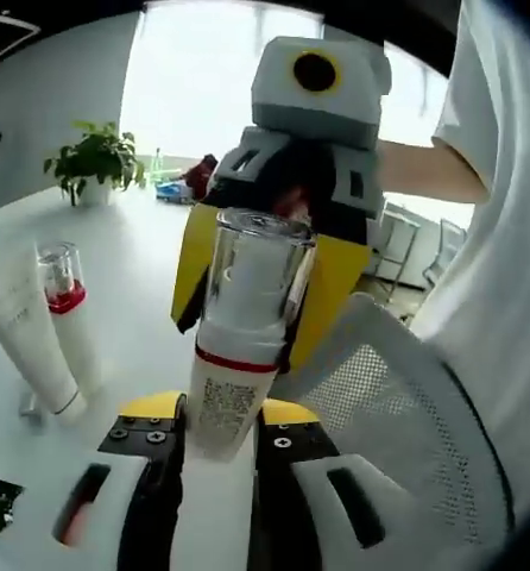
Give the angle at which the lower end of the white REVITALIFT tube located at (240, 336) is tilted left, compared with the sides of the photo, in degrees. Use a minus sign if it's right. 13
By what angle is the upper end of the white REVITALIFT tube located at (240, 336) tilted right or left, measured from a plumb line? 1° left
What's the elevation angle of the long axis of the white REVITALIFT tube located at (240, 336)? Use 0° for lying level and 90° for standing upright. 77°
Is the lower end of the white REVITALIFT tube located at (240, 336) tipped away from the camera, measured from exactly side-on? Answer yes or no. yes
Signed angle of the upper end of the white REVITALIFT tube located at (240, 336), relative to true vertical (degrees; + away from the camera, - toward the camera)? 12
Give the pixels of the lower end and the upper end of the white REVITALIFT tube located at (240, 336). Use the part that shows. (209, 456) and (266, 214)
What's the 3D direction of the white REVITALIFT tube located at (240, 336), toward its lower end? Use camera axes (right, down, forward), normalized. (-0.22, 0.94, 0.28)
